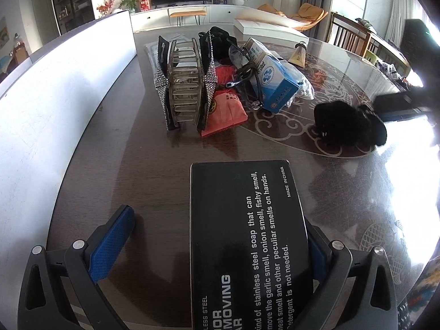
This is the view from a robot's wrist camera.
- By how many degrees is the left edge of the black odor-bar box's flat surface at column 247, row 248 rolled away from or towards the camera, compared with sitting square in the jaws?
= Away by 1 degree
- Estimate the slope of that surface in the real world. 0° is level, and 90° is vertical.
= 1 degree
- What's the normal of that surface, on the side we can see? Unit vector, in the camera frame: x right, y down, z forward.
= [0.04, -0.56, -0.83]
